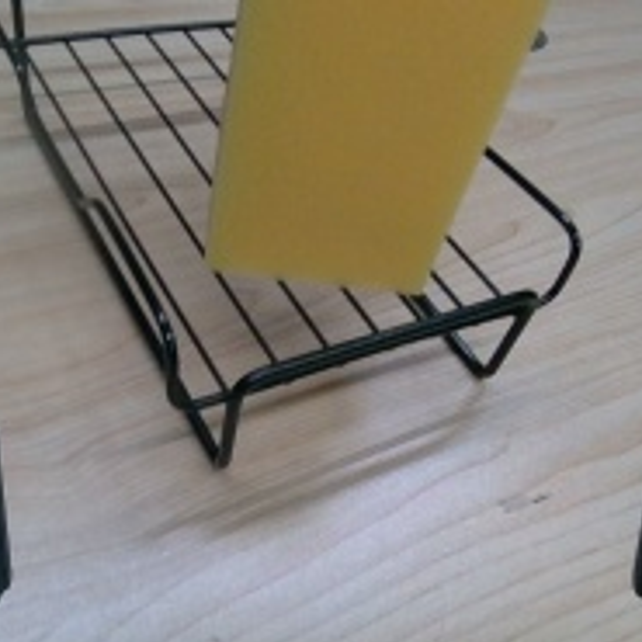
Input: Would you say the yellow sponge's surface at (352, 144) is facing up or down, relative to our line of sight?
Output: down
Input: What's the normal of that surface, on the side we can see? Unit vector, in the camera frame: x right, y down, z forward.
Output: [0.06, 0.69, -0.72]
